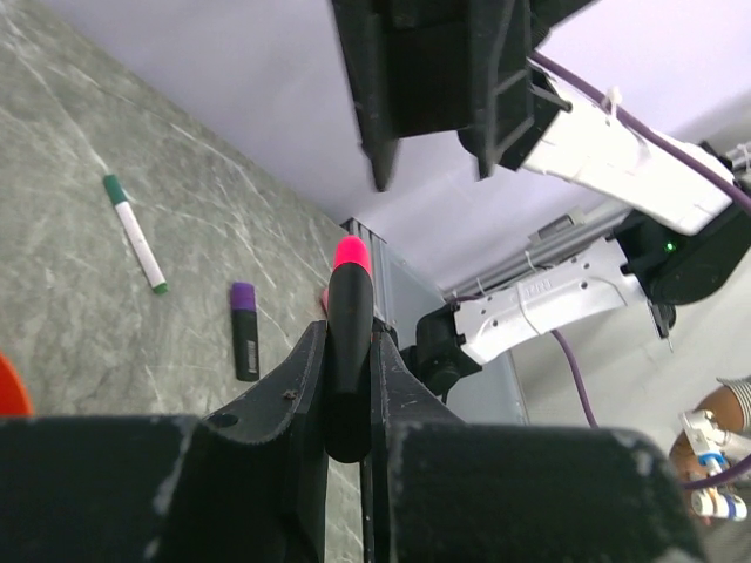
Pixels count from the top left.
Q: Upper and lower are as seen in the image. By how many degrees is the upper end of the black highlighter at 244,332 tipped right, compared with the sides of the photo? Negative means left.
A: -5
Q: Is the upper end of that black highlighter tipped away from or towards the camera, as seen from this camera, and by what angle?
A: away by 21°
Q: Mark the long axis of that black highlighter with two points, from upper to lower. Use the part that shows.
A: 240,282 and 249,382
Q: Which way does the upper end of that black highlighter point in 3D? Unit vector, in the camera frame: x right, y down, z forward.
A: x=-0.19, y=-0.89, z=0.42
